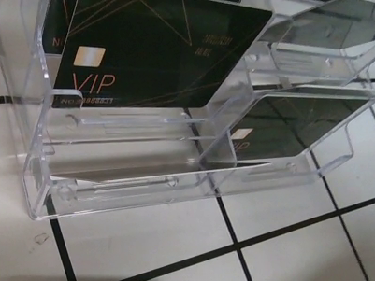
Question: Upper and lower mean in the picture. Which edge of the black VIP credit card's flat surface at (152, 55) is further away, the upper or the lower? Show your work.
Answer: Normal (right, down, forward): x=0.43, y=0.75, z=-0.50
Result: the lower edge

